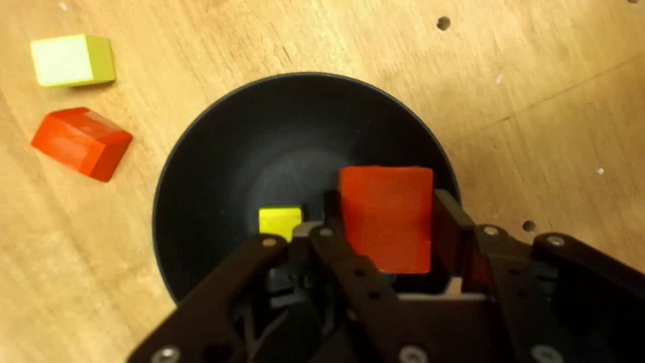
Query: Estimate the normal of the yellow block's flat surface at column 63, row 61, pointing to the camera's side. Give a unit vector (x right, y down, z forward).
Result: (0.04, 0.12, -0.99)
